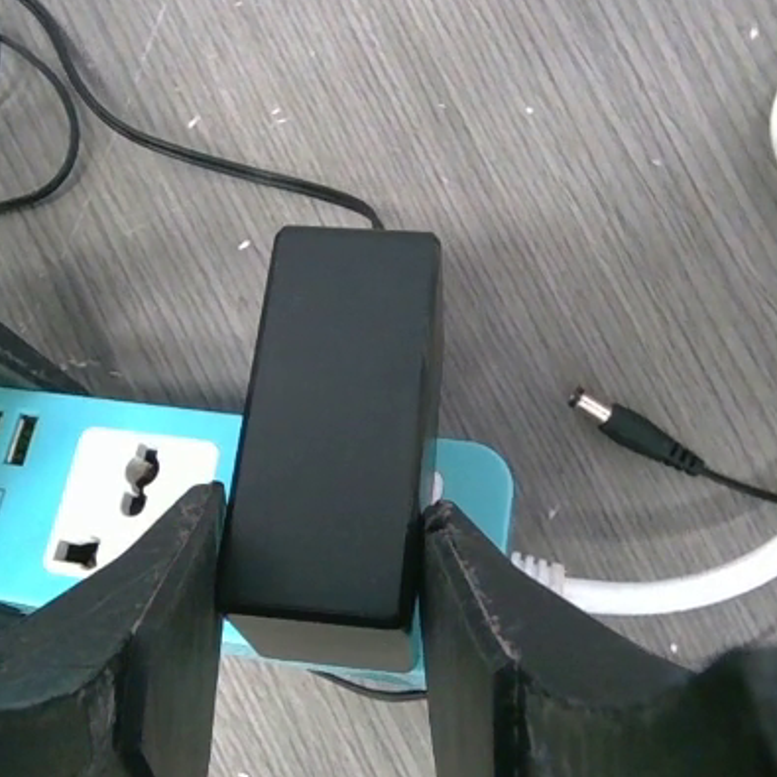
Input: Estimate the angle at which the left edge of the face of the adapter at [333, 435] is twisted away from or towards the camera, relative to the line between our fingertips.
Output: 7 degrees away from the camera
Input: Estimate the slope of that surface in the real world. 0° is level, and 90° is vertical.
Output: 25 degrees
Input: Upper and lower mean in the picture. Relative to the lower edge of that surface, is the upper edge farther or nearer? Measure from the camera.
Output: farther
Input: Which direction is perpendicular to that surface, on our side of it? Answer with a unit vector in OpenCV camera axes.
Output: x=-0.06, y=-0.37, z=-0.93
